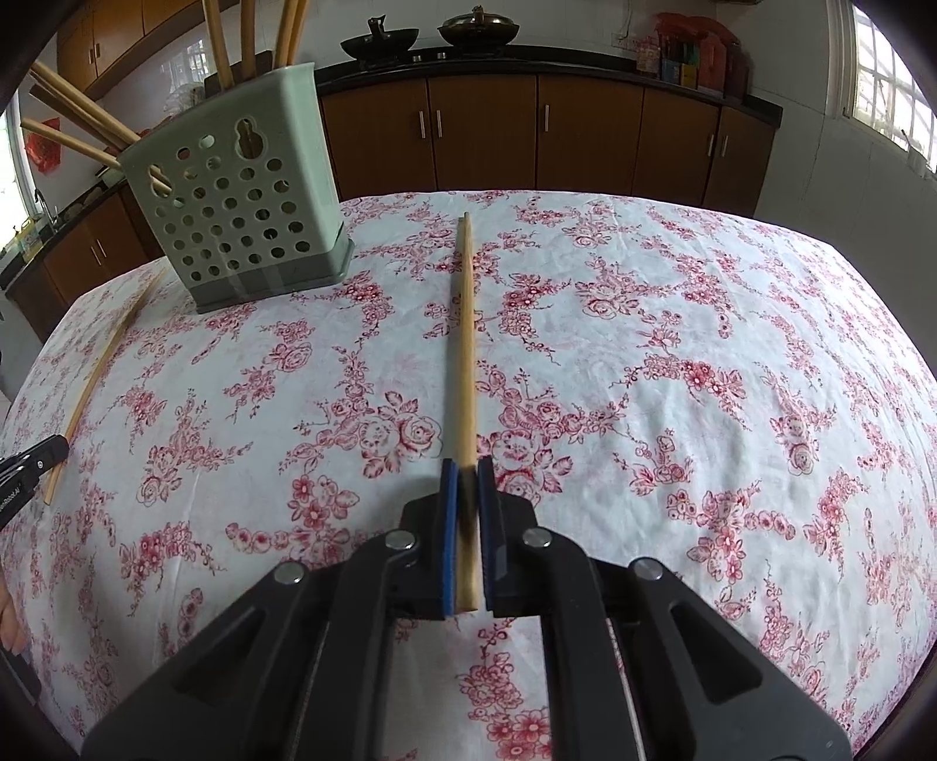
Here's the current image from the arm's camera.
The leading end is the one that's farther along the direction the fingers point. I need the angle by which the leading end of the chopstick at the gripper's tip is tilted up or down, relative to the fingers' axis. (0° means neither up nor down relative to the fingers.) up by 35°
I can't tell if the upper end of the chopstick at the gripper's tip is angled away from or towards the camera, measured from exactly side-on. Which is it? away from the camera
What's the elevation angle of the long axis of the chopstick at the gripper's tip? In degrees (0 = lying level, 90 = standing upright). 1°
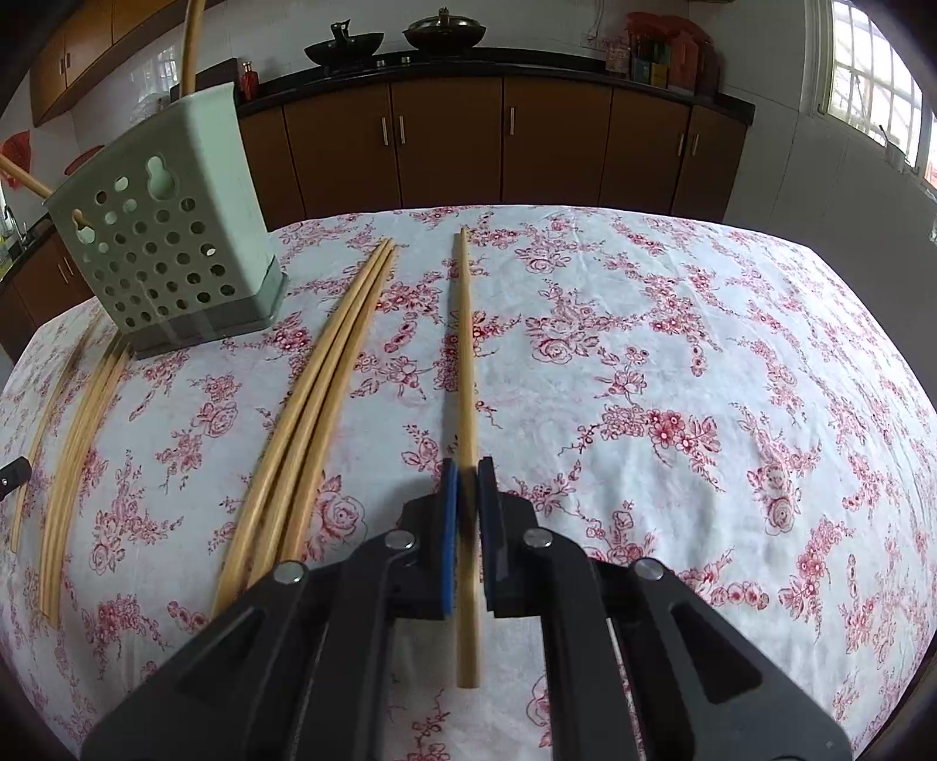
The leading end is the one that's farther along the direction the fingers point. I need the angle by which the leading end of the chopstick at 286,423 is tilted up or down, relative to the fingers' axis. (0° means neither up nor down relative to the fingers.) up by 35°
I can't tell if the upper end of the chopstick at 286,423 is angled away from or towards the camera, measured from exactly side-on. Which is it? away from the camera
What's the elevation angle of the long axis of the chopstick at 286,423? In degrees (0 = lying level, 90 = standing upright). 0°
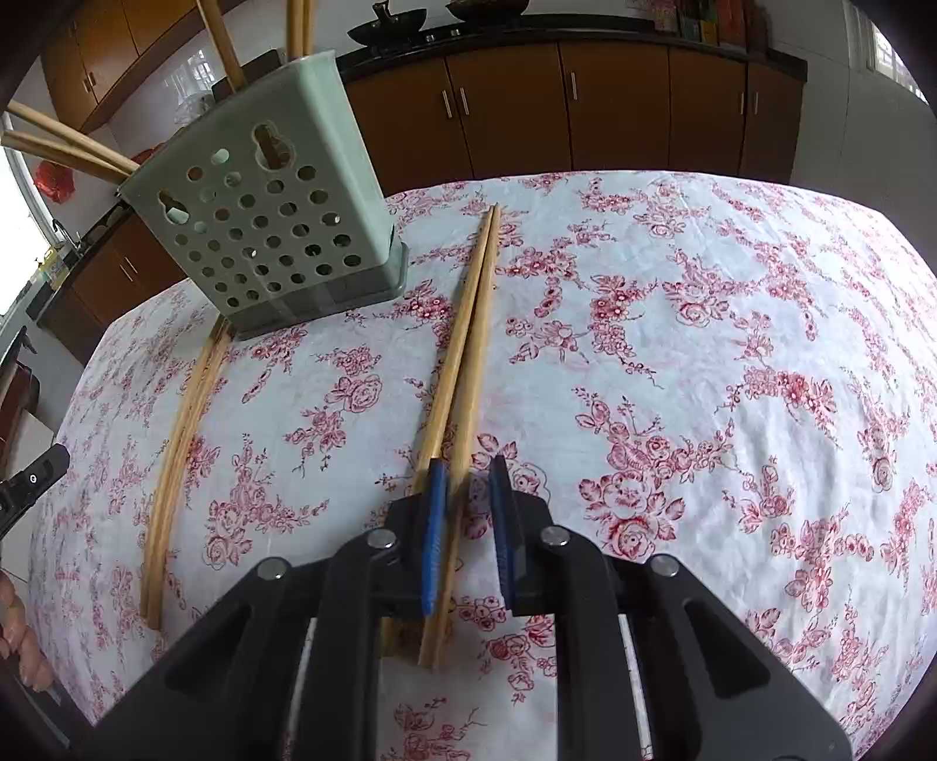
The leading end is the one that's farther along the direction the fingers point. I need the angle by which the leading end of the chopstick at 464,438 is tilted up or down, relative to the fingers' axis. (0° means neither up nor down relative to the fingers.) up by 42°
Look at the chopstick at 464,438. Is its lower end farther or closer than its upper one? closer
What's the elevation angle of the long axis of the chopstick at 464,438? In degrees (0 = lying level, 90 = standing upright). 1°
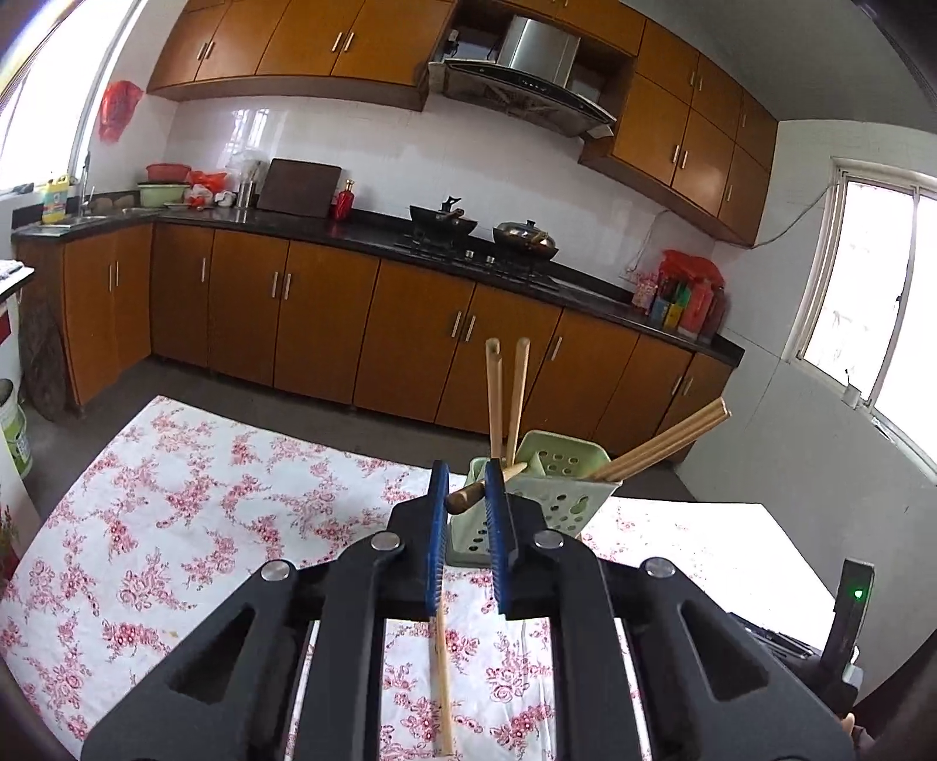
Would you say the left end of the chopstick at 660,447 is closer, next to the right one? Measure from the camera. no
